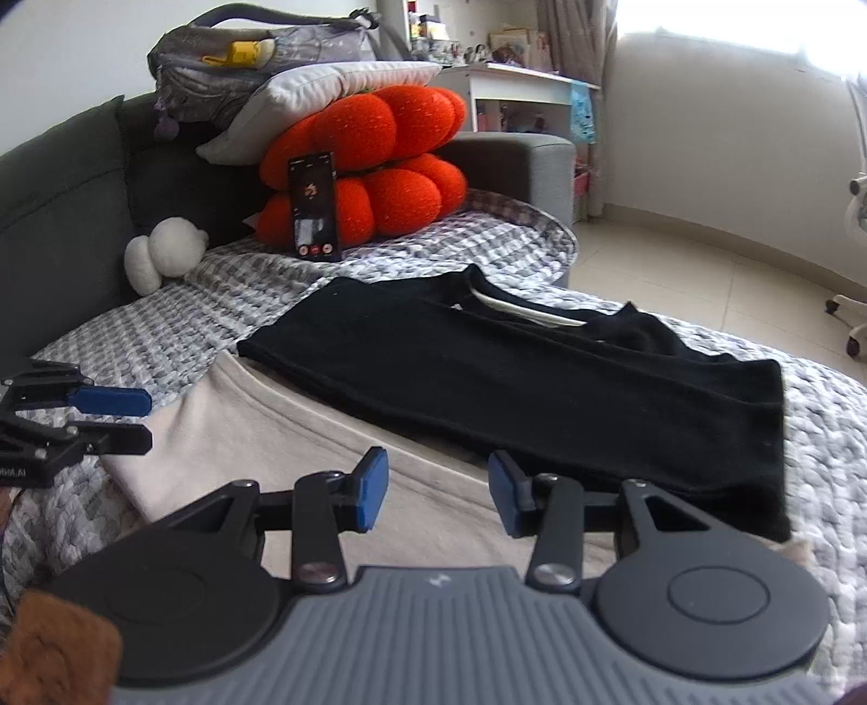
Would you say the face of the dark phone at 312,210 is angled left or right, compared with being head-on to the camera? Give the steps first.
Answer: Normal (right, down, forward): x=-0.22, y=0.36, z=-0.91
Result: Left
